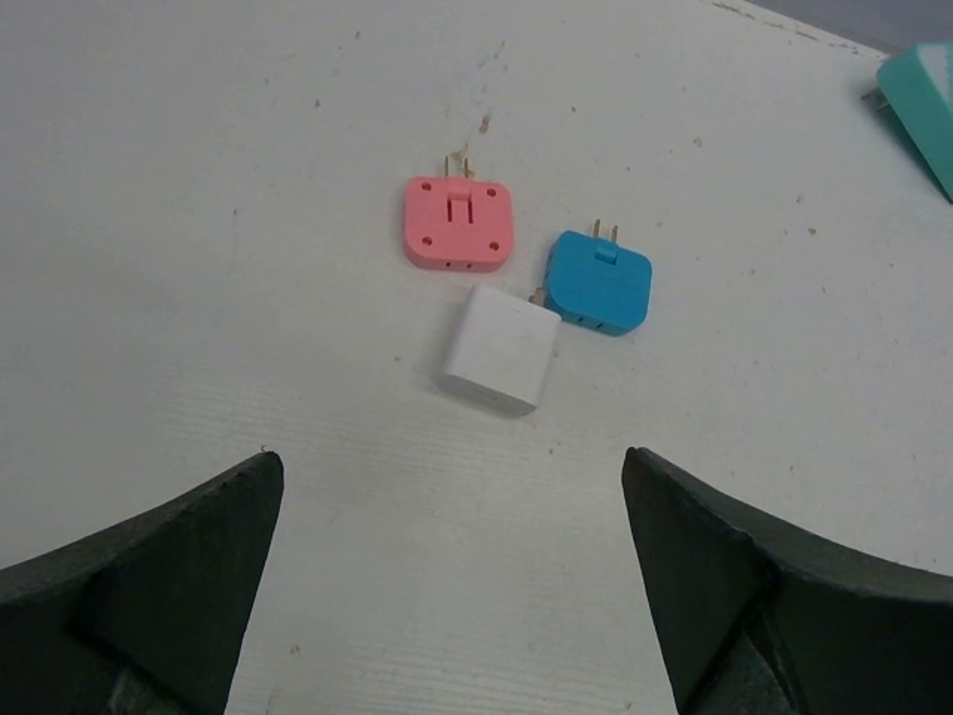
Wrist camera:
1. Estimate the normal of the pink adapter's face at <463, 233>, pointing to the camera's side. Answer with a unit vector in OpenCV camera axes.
[0.20, -0.27, -0.94]
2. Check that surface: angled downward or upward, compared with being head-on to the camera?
Up.
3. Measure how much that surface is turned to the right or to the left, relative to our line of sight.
Right by 12 deg.
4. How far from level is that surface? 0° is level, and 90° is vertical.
1 deg.
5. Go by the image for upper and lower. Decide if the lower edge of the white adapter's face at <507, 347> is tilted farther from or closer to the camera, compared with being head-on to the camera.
Closer.
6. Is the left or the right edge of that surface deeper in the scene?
Right.
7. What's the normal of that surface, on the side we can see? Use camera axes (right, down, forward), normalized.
[0.21, -0.27, -0.94]
